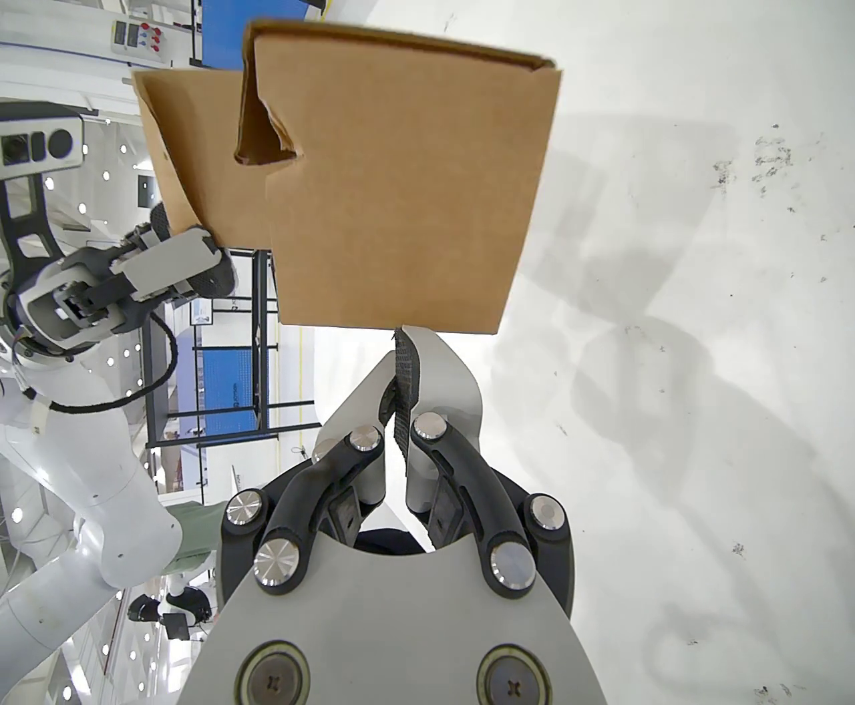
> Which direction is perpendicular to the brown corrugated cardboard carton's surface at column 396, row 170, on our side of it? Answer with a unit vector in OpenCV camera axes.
x=0.11, y=0.60, z=-0.79
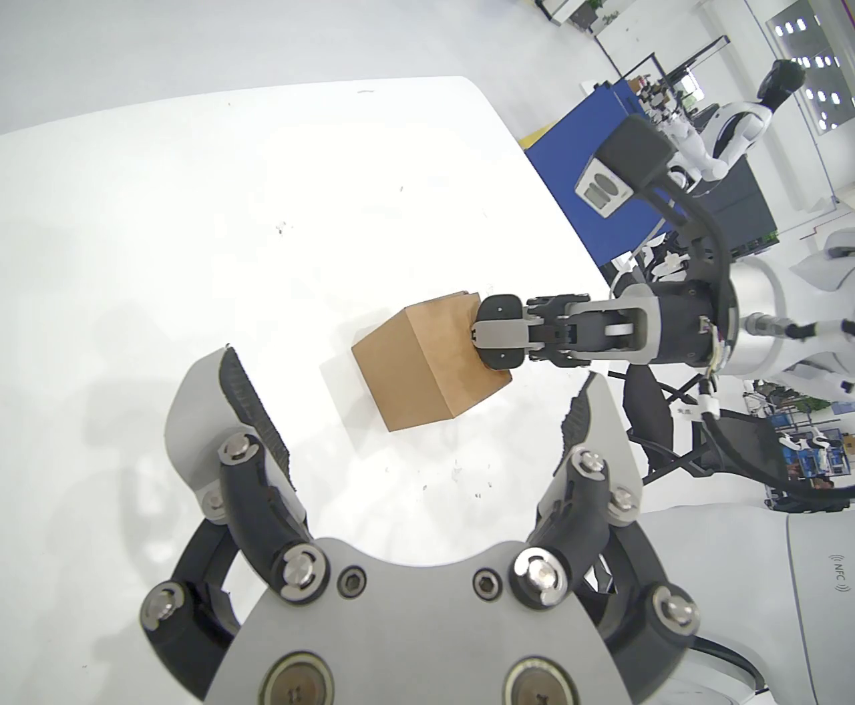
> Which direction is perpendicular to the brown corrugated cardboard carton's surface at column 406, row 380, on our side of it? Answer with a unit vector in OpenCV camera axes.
x=-0.63, y=0.29, z=-0.72
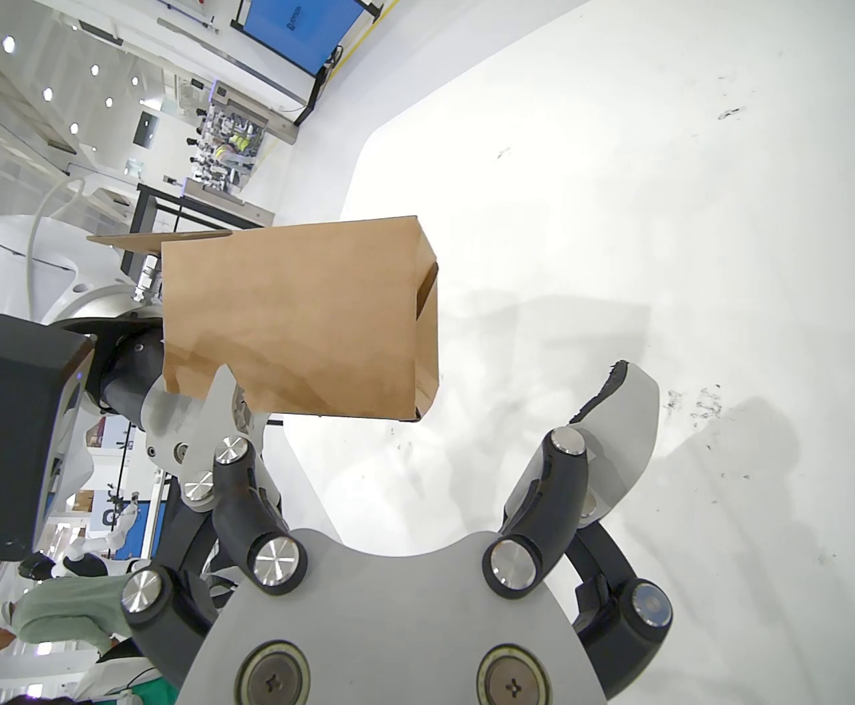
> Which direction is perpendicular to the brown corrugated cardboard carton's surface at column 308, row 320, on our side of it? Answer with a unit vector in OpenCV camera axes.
x=-0.16, y=0.12, z=-0.98
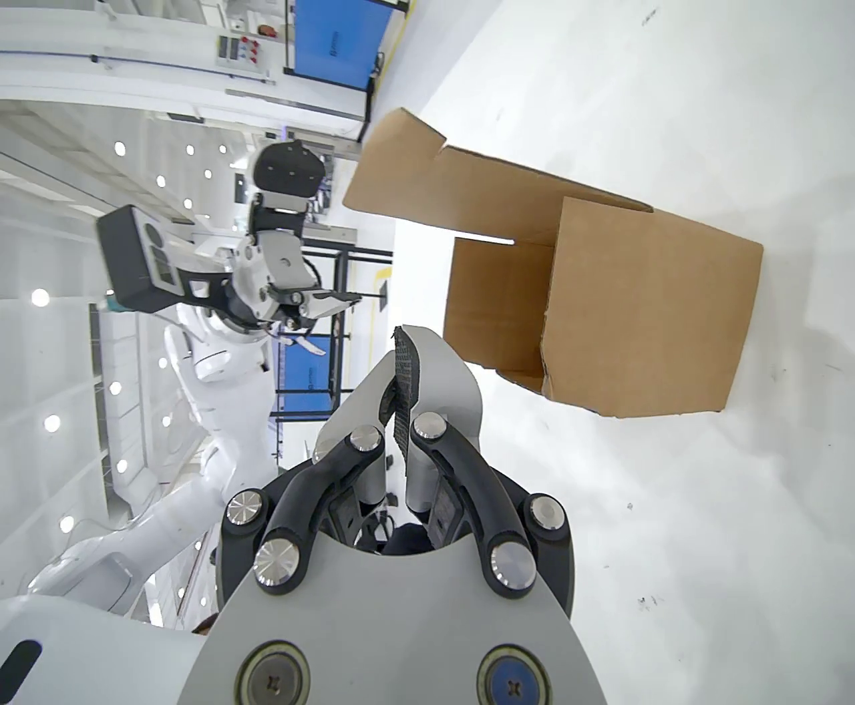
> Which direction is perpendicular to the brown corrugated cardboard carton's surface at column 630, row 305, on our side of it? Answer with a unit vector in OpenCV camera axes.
x=0.23, y=0.21, z=-0.95
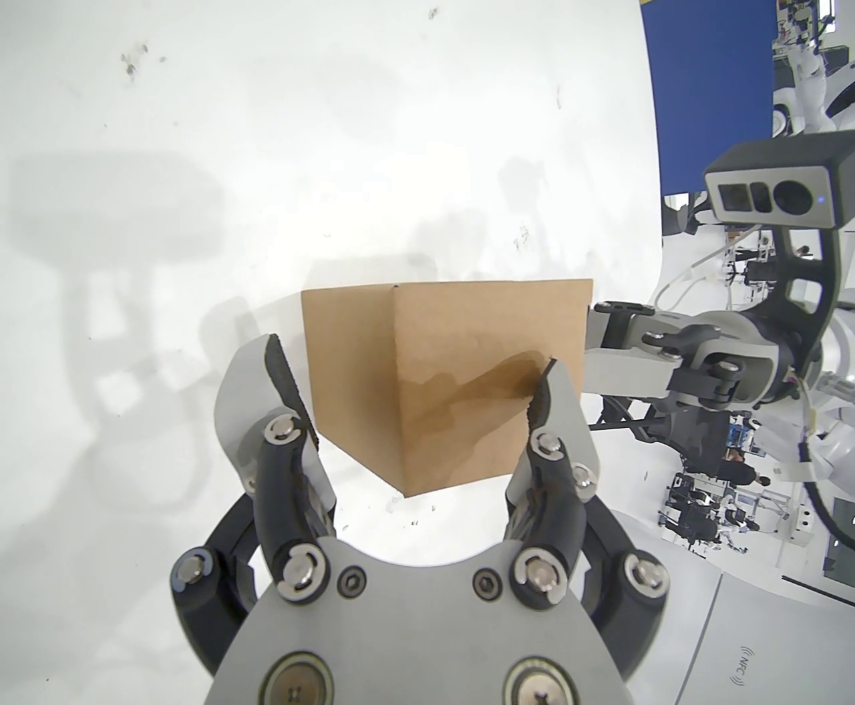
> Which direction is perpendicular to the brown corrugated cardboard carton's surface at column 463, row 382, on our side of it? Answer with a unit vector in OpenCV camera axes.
x=0.44, y=0.18, z=-0.88
